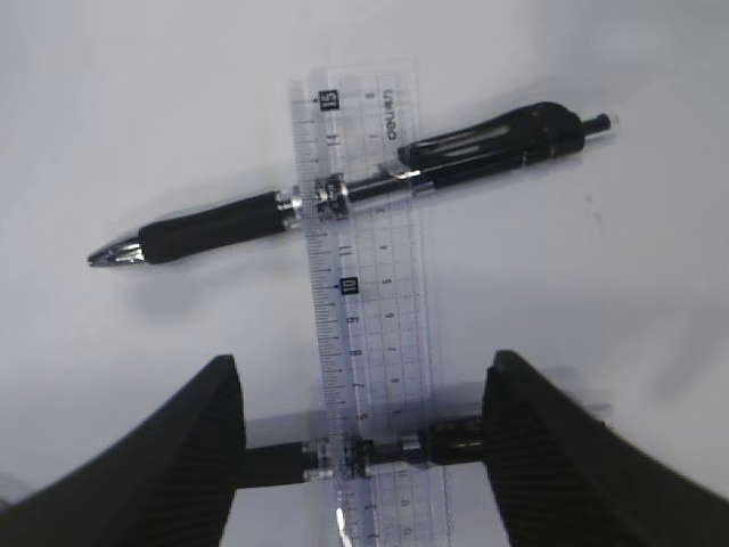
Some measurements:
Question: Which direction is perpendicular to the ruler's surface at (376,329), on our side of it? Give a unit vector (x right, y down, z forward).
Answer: (0.07, 0.25, -0.97)

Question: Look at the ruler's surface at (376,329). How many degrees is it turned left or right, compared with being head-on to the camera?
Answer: 6 degrees right.

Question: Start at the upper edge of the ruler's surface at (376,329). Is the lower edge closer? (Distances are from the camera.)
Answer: Nope.

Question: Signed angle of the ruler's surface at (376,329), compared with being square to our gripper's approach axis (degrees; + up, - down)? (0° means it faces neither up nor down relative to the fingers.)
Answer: 12

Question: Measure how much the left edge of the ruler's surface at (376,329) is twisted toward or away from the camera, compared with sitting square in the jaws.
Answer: 3 degrees toward the camera.

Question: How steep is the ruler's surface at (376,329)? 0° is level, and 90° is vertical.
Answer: 1 degree.

